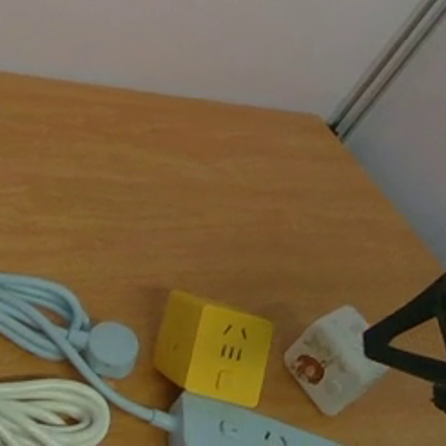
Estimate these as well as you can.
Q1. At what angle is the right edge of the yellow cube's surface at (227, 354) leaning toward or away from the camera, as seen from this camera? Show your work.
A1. Normal (right, down, forward): [0.45, 0.08, -0.89]
Result: 28° away from the camera

